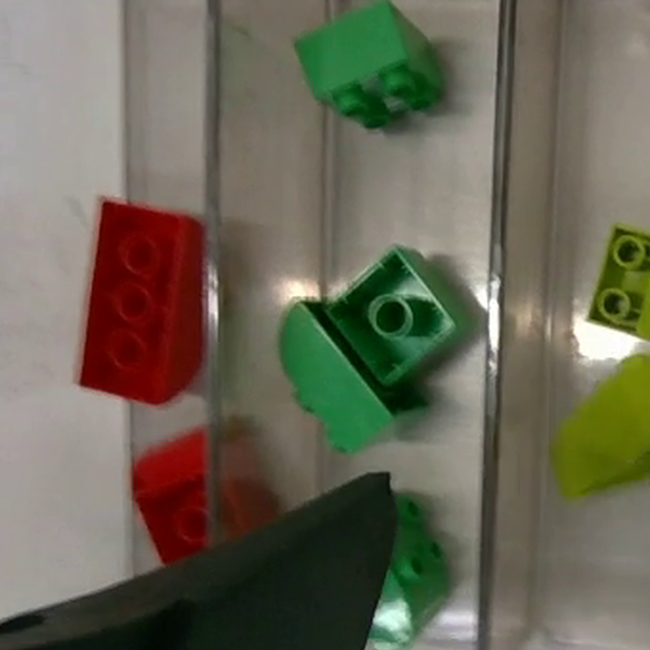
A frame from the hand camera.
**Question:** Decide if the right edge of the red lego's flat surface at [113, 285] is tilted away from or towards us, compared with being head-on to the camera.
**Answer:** Towards.

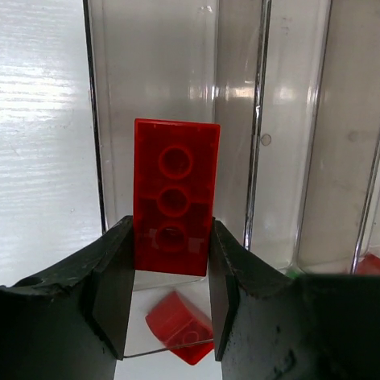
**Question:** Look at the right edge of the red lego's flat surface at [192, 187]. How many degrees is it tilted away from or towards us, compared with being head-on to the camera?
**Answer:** 2° towards.

